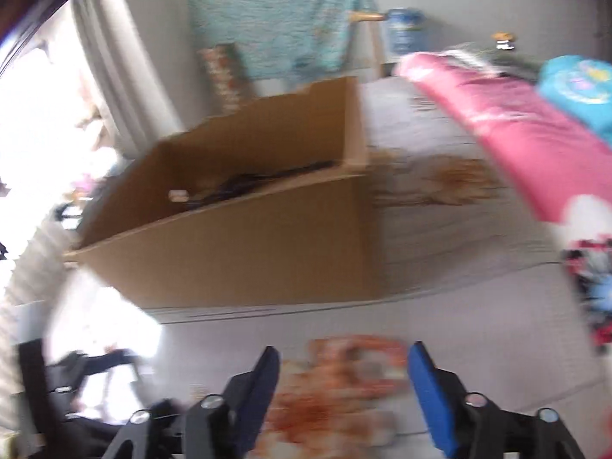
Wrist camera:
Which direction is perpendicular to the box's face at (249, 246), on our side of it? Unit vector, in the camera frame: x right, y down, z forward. x=-0.12, y=0.70, z=-0.70
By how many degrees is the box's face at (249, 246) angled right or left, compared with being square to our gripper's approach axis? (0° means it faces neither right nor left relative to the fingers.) 3° left
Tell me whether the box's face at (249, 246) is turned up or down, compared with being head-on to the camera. down
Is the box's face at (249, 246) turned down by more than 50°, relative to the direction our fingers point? no
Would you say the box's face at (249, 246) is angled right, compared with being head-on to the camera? no
